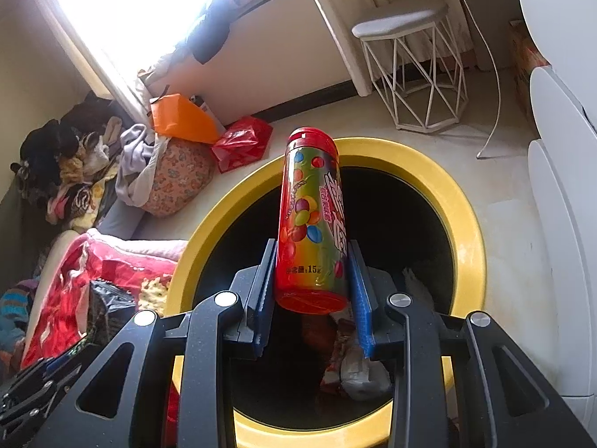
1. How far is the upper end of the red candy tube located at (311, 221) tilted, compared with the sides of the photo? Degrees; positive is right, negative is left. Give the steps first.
Ends: upper (311, 127); lower (311, 315)
Result: 0
